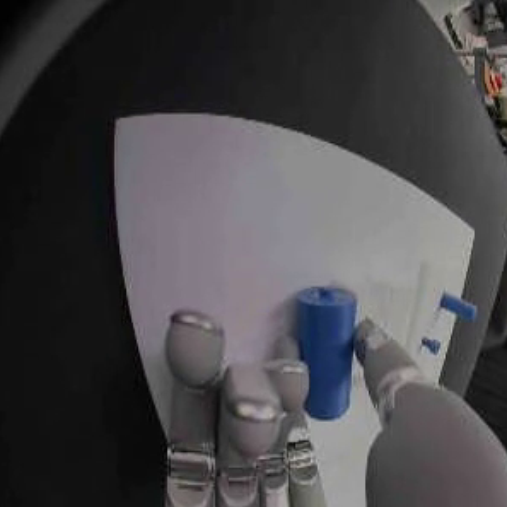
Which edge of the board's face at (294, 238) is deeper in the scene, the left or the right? right
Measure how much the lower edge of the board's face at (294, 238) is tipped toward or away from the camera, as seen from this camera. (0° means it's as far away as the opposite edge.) 1° away
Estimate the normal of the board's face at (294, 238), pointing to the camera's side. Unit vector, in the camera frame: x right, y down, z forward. (0.40, 0.04, -0.92)
